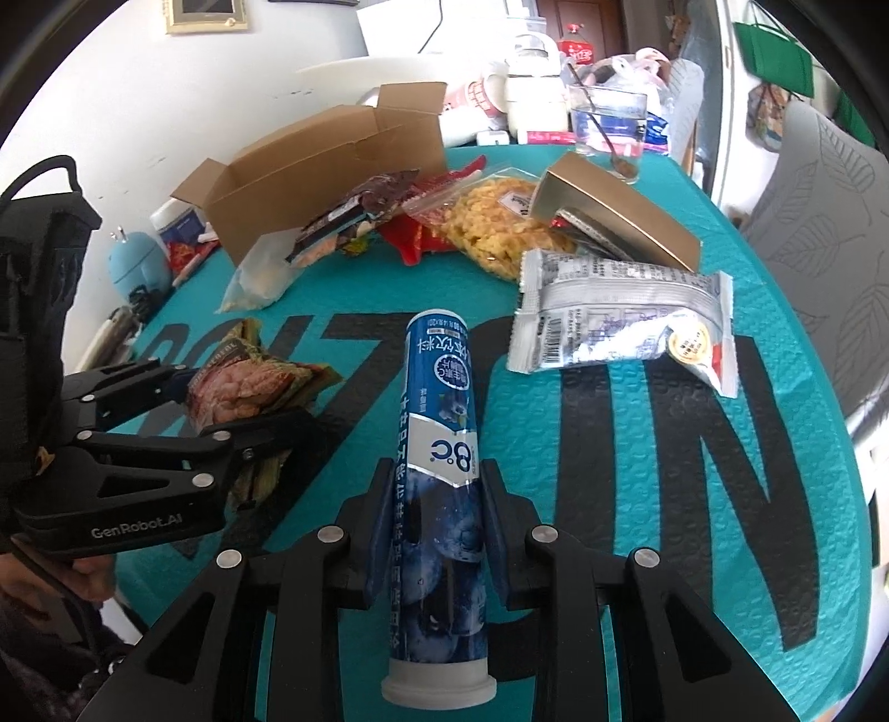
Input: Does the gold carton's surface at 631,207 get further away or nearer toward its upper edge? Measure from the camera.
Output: further away
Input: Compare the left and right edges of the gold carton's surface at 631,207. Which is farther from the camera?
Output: the right edge
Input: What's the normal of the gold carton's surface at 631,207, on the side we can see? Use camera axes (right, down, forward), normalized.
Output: [0.12, -0.40, -0.91]
